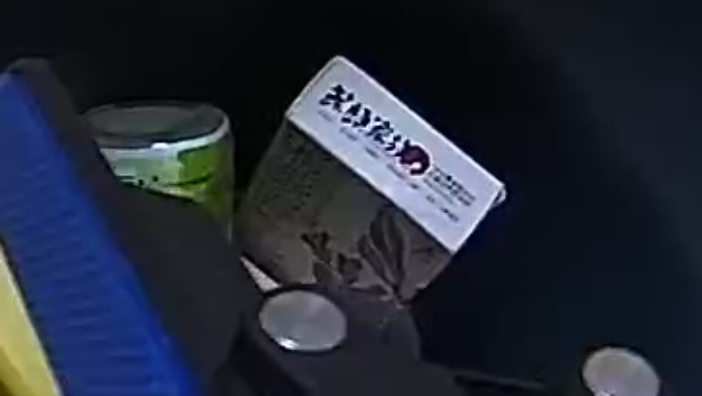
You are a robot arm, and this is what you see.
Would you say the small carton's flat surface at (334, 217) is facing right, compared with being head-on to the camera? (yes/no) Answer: no
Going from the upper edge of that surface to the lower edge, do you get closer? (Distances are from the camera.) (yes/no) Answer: no
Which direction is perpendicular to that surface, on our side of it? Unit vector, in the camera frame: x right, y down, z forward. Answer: (-0.54, 0.64, -0.54)
